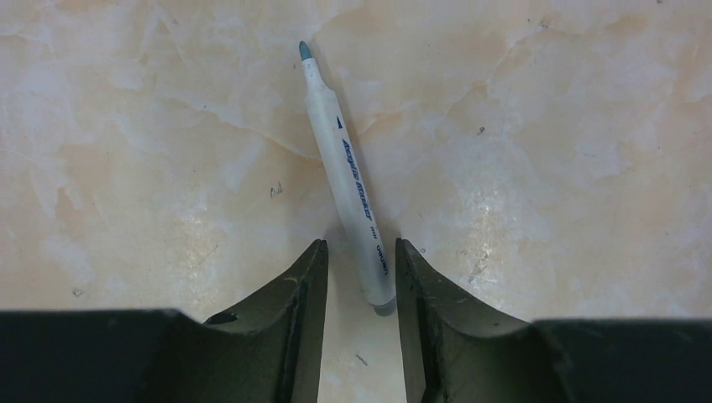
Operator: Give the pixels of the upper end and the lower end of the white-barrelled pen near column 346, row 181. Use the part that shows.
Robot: column 301, row 41 and column 389, row 314
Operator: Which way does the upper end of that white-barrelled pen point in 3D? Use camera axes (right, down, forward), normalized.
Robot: (-0.31, -0.95, -0.11)
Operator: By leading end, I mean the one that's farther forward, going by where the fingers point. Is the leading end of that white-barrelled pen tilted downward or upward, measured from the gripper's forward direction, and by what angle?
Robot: 47 degrees upward
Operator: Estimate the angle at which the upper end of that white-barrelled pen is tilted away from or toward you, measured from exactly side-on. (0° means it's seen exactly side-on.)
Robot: 3 degrees toward me
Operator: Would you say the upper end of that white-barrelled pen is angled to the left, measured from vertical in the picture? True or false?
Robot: true
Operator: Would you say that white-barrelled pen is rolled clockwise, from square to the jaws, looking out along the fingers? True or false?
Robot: false
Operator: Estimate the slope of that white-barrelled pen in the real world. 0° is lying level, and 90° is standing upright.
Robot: 0 degrees
